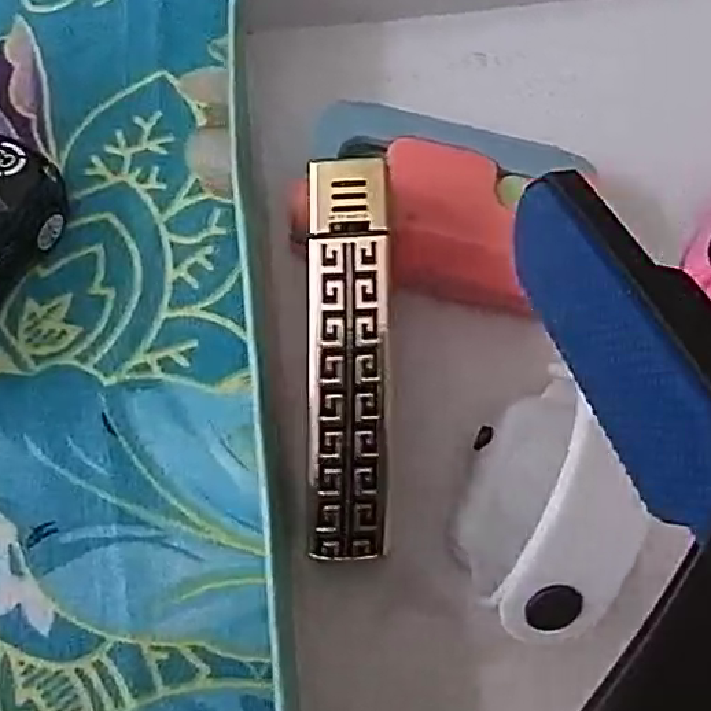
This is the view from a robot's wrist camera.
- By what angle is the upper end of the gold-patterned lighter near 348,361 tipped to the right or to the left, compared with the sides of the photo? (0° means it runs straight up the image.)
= 0 deg
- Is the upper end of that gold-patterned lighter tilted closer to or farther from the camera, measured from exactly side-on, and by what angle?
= 1 deg farther
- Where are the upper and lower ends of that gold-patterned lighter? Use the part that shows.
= 345,158 and 342,560
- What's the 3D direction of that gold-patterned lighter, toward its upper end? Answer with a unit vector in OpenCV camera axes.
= [-0.02, -1.00, 0.02]
